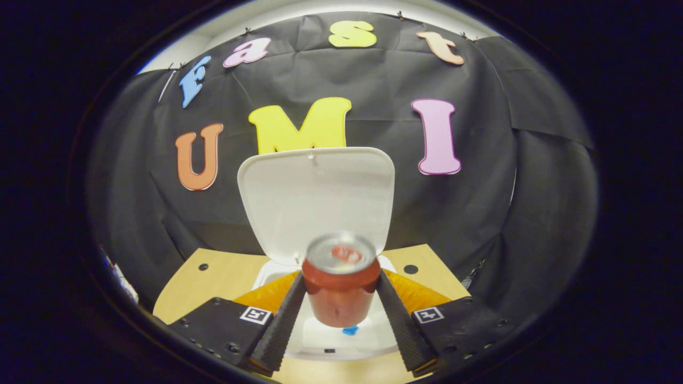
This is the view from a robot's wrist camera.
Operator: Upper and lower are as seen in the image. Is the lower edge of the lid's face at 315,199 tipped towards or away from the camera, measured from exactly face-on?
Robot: away
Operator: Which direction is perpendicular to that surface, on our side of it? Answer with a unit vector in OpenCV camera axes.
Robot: (0.10, 0.35, -0.93)
